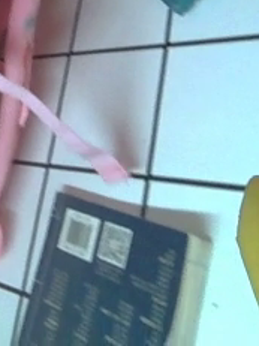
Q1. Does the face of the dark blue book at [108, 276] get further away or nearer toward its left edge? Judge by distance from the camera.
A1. further away

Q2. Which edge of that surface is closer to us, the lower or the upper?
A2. the lower edge

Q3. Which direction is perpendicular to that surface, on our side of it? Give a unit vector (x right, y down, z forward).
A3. x=-0.66, y=-0.22, z=-0.72

